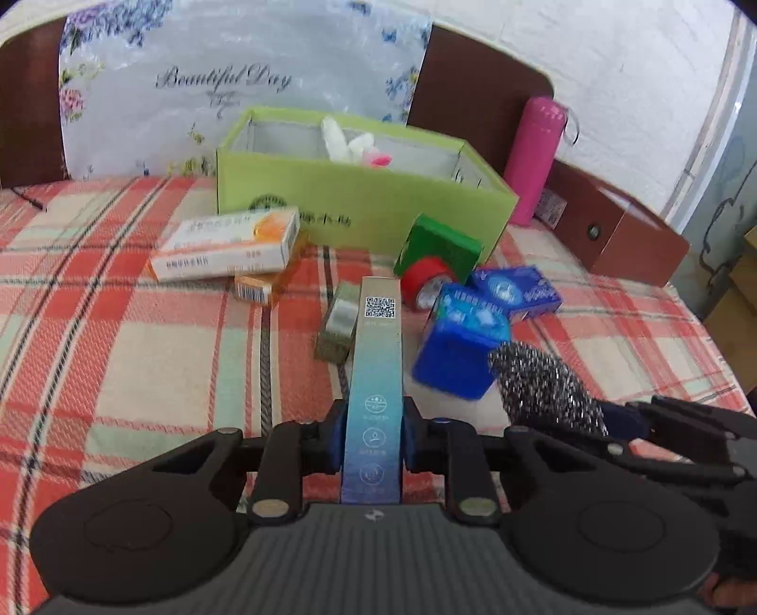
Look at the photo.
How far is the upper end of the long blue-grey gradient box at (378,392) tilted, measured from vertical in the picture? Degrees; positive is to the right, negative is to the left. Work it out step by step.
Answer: Ends: upper (385,277); lower (371,505)
Result: 4
